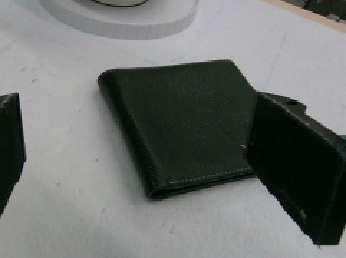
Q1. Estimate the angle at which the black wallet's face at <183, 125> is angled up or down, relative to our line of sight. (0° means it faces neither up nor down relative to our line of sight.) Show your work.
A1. Normal (right, down, forward): [0.29, -0.64, -0.71]
Result: Up by 43 degrees.

